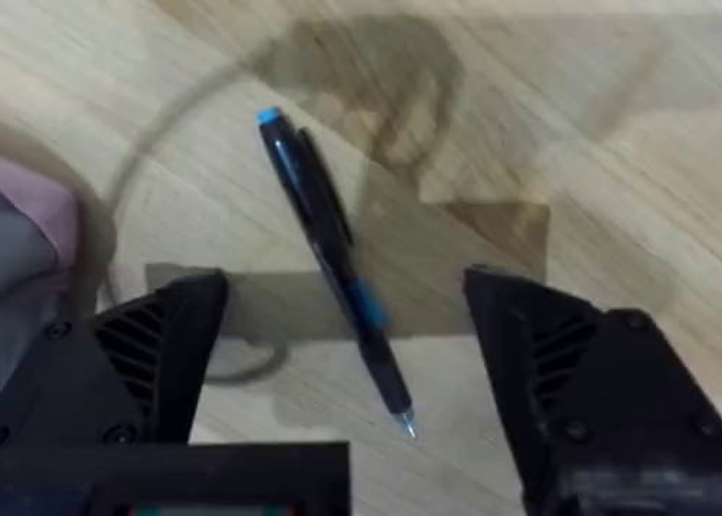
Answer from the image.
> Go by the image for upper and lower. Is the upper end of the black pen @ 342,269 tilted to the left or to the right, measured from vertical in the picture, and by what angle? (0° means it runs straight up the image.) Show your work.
Ends: upper 274,106; lower 412,437
Result: To the left by 23°
